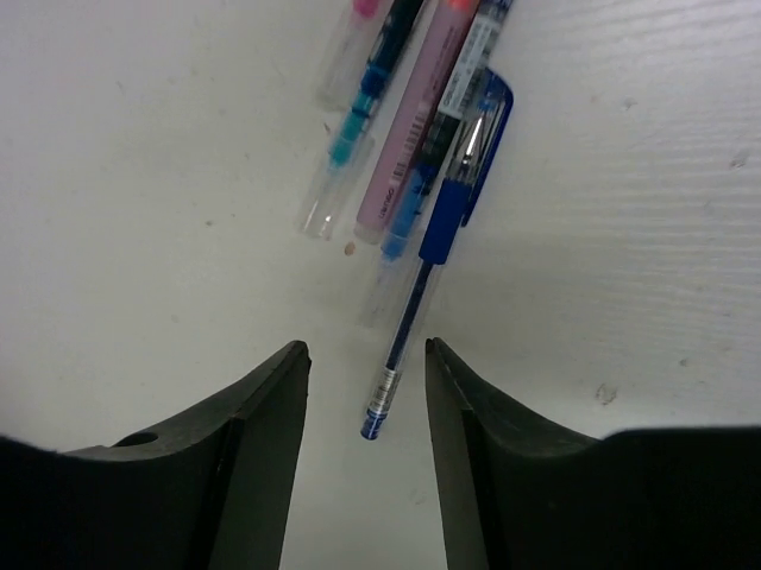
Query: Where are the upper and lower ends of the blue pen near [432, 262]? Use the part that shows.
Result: [503, 76] and [365, 438]
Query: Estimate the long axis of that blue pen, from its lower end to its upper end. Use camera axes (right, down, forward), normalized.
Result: (0.29, -0.86, -0.42)
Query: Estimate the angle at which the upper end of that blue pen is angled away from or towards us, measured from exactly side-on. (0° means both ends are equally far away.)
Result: Towards by 24°
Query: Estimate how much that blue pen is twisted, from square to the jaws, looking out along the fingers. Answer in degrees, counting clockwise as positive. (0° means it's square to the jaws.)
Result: 19
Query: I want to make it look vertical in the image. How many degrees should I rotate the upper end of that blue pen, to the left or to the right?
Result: Turn it left by 21°
